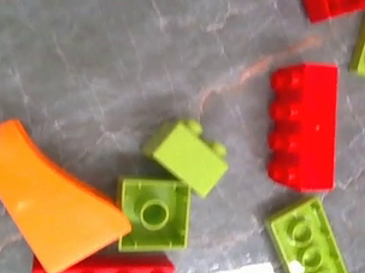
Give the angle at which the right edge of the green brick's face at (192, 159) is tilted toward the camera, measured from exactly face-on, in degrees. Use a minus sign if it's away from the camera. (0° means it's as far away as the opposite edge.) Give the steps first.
Normal (right, down, forward): (0.25, 0.03, -0.97)
Result: -16
